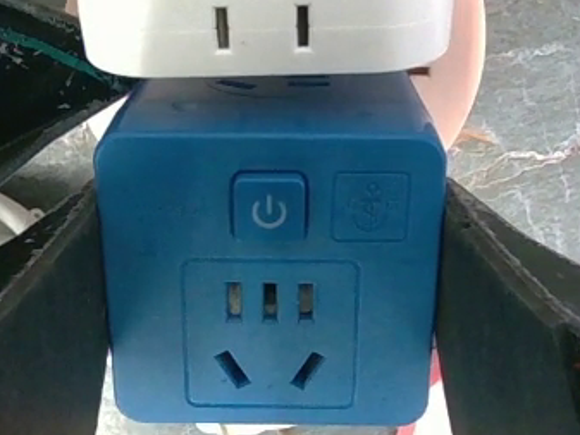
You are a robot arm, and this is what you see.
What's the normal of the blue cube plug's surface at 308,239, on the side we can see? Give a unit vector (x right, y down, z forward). [-0.01, 0.41, -0.91]
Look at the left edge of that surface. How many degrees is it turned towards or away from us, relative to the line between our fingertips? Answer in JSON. {"direction": "away", "degrees": 1}
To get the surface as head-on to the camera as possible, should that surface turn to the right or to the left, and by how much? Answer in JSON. {"turn": "left", "degrees": 1}
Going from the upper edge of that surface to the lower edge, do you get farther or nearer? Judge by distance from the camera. farther
